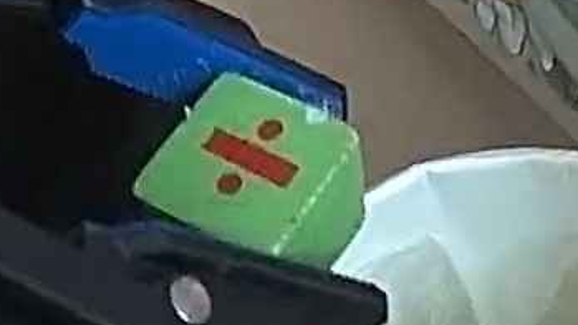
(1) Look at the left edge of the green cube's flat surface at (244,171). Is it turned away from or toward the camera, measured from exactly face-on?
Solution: Away
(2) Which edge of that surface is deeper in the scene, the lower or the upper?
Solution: Upper
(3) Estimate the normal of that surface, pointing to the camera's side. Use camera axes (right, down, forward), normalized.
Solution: [-0.10, -0.51, -0.85]
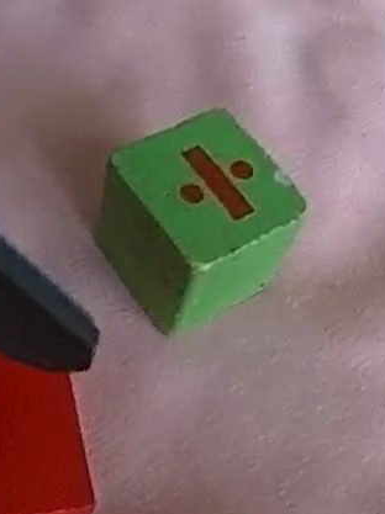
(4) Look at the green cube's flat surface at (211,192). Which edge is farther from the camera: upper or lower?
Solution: Upper
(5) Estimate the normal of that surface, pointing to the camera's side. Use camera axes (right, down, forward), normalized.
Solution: [0.18, -0.51, -0.84]
